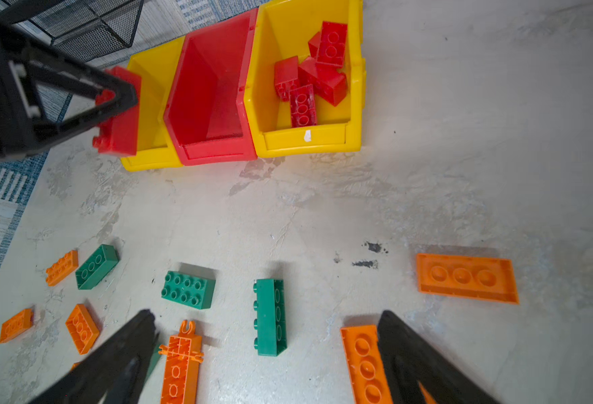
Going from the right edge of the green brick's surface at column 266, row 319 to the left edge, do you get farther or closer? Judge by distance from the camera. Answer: Farther.
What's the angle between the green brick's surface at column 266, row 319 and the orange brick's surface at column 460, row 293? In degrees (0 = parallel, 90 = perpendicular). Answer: 3°.
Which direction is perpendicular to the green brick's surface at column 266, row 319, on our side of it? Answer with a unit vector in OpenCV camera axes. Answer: x=-0.25, y=-0.31, z=-0.92
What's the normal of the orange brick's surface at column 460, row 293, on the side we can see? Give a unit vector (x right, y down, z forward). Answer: x=-0.27, y=-0.36, z=-0.89
